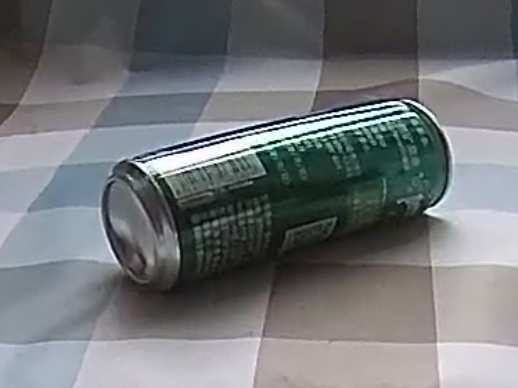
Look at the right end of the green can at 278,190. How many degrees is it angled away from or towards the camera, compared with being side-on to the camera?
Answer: 31° away
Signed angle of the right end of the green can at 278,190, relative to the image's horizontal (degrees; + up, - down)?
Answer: 17
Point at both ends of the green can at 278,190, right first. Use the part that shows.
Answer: 447,143 and 112,248
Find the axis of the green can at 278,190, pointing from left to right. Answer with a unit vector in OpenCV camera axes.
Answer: x=0.83, y=-0.28, z=0.48
